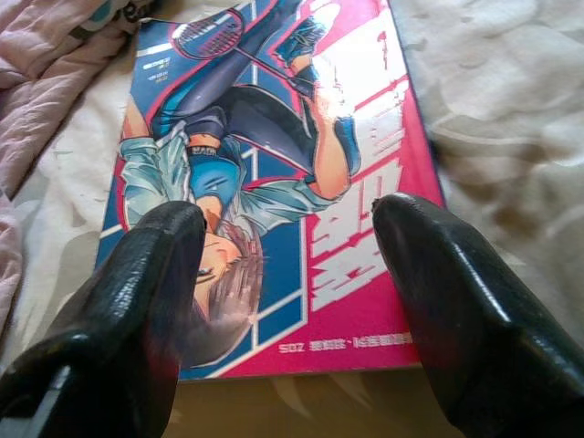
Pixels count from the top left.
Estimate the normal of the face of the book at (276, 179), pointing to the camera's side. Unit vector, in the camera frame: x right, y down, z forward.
[-0.31, -0.43, -0.85]
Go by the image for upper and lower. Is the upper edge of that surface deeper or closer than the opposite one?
deeper
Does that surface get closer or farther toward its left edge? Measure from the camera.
farther
